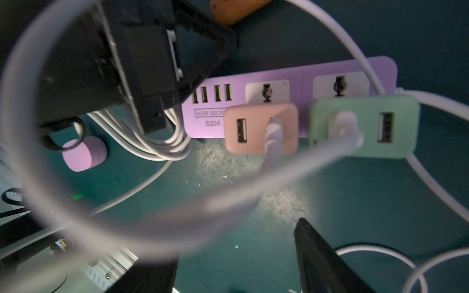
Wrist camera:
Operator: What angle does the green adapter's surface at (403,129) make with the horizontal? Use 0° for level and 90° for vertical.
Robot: 2°
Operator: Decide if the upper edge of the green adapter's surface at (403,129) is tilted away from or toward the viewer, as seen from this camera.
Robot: toward the viewer
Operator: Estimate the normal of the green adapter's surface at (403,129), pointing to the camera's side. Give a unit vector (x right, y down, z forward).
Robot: [-0.33, 0.26, -0.91]
